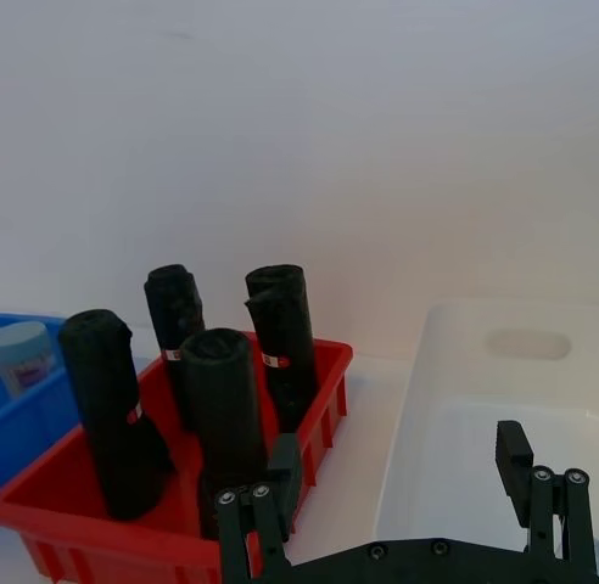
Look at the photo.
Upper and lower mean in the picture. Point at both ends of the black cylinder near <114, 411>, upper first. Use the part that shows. <85, 311> and <145, 513>
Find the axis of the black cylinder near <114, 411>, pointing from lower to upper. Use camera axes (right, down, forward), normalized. [-0.06, -0.90, -0.43]
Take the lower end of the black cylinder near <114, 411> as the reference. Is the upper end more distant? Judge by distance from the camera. no
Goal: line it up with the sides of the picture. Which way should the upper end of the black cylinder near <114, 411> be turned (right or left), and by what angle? turn it right by 17 degrees
